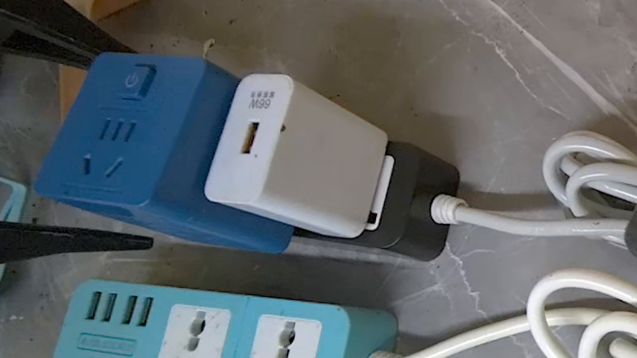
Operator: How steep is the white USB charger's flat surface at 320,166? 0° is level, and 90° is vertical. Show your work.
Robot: Normal (right, down, forward): (0.64, 0.05, -0.77)
Up: (-0.65, -0.29, -0.70)
Result: 84°.
